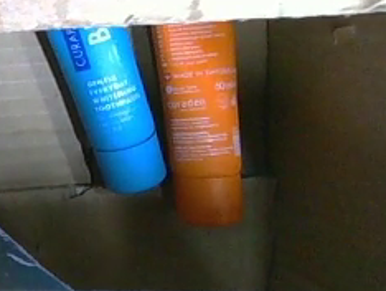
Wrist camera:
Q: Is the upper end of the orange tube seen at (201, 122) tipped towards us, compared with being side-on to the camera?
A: Yes
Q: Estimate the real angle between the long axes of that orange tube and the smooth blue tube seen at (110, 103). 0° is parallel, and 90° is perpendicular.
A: 12 degrees
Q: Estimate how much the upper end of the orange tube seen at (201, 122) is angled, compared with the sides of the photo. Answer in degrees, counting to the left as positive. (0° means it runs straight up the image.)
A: 6
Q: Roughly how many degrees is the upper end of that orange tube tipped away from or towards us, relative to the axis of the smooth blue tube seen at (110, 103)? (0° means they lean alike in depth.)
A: 7 degrees away
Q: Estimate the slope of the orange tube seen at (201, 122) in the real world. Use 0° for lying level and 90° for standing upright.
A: 0 degrees
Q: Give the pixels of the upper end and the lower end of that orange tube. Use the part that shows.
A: (190, 22) and (212, 225)
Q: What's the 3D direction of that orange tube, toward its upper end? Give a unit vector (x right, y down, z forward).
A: x=-0.09, y=-0.97, z=-0.23
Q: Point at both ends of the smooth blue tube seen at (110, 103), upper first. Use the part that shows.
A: (82, 17) and (139, 192)
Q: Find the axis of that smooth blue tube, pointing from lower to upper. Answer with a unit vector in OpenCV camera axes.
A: x=-0.25, y=-0.91, z=-0.35
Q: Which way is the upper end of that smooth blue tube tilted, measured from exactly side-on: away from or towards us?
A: Towards
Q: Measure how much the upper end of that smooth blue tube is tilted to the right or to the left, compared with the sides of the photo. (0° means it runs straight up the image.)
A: 18 degrees left
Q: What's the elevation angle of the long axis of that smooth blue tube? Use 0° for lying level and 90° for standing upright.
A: 2 degrees
